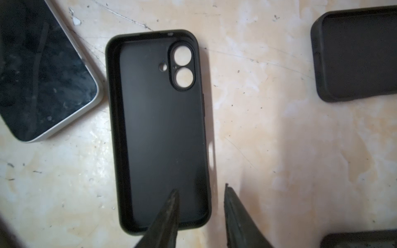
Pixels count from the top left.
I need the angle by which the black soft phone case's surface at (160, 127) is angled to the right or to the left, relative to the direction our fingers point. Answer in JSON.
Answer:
{"direction": "right", "degrees": 3}
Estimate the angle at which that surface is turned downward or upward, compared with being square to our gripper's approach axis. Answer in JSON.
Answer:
{"direction": "up", "degrees": 27}
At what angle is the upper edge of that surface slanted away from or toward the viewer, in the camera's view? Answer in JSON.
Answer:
{"direction": "toward", "degrees": 2}
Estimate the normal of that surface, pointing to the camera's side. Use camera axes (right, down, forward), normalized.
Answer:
[0.04, 0.02, -1.00]
